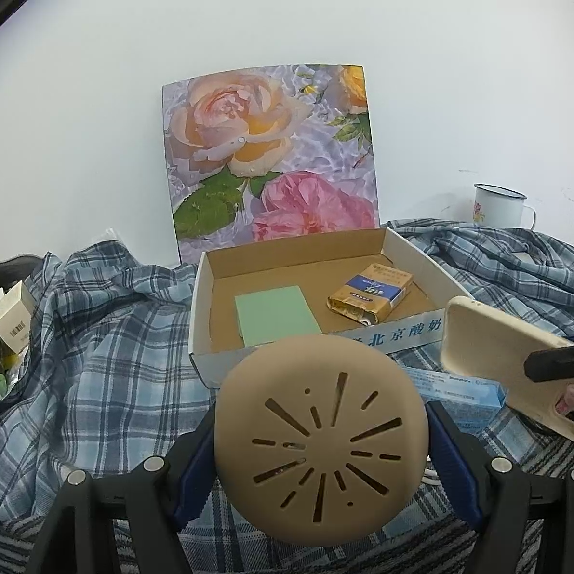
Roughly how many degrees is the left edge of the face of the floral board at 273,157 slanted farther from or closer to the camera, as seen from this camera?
3° closer
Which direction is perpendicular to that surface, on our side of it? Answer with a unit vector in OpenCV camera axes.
[0.11, 0.23, -0.97]
